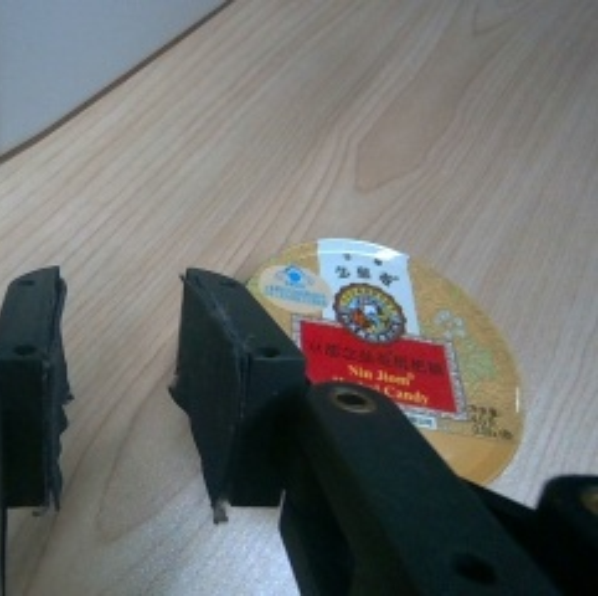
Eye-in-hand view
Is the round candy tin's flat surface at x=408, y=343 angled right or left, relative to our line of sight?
Right
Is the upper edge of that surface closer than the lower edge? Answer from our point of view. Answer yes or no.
No
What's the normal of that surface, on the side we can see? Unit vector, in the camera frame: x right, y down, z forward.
x=0.38, y=-0.50, z=-0.78
